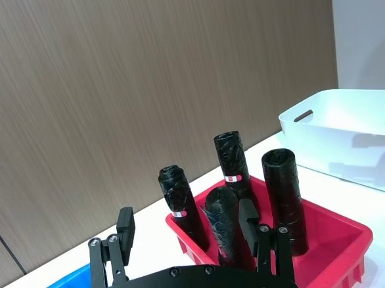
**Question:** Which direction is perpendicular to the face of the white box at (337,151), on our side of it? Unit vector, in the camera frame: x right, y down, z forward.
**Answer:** x=-0.76, y=0.53, z=-0.37

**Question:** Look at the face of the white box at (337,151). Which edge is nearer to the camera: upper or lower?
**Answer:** upper

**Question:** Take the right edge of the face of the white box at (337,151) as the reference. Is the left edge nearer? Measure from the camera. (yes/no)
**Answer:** no

